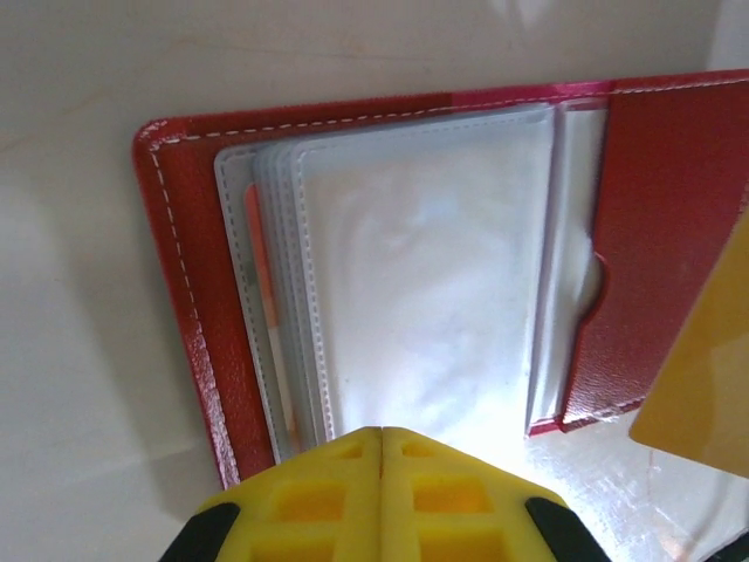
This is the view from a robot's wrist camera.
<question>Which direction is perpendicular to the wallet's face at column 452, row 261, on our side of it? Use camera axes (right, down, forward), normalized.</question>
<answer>(0.46, 0.35, -0.82)</answer>
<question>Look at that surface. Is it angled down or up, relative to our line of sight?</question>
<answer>down</answer>
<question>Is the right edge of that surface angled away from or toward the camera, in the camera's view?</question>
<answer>away</answer>
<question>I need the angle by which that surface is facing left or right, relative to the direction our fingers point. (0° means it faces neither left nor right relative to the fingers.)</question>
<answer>right by 28 degrees</answer>
